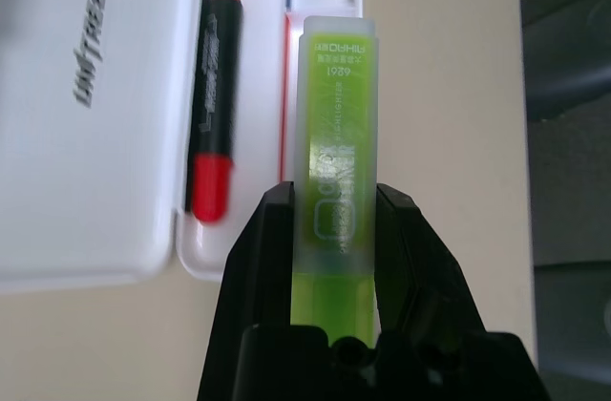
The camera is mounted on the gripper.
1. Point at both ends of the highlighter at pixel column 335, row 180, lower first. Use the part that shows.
column 330, row 344 and column 339, row 15
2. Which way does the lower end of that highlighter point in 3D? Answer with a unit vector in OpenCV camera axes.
x=-0.03, y=1.00, z=-0.03
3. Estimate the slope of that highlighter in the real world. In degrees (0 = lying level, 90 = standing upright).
5 deg
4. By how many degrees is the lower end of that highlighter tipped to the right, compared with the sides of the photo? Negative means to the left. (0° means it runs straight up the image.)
-2
